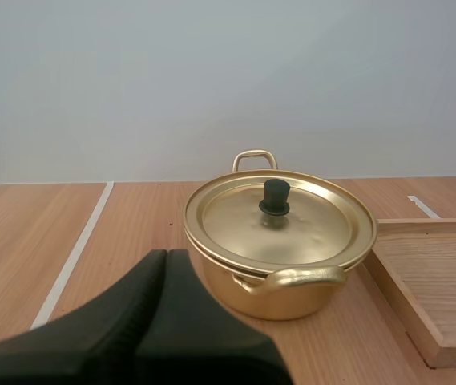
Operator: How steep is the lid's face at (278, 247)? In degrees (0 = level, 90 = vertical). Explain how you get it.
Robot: Normal (right, down, forward): (0.01, -0.89, -0.46)
Up: (0.02, -0.87, -0.50)
Result: 2 deg
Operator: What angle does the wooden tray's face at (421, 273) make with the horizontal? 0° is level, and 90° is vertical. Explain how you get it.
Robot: Normal (right, down, forward): (0.01, -0.87, -0.50)
Up: (0.02, -0.87, -0.50)
Result: 1 deg
